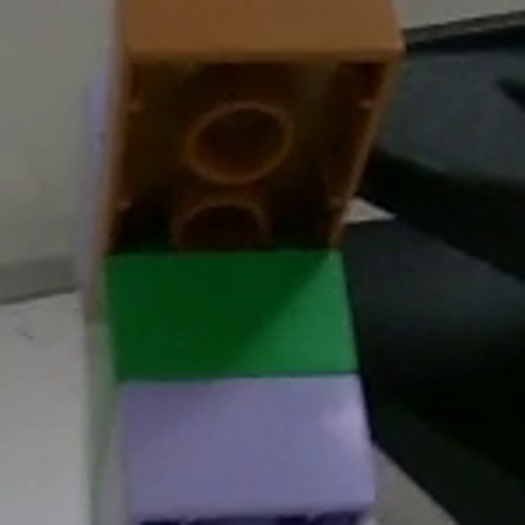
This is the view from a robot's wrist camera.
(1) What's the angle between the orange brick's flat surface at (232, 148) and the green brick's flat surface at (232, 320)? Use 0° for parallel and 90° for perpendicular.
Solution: 85 degrees.
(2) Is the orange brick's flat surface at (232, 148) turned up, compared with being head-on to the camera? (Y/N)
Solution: N
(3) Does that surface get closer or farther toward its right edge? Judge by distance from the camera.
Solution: Farther.
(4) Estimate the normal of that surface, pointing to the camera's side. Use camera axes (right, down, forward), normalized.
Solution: (0.12, 0.76, -0.64)
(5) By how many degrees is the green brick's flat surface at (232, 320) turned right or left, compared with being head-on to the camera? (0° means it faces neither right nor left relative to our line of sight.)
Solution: Right by 6 degrees.
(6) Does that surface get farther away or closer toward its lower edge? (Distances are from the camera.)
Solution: Closer.
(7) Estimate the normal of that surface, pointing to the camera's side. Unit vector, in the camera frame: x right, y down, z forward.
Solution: (0.11, -0.59, -0.80)
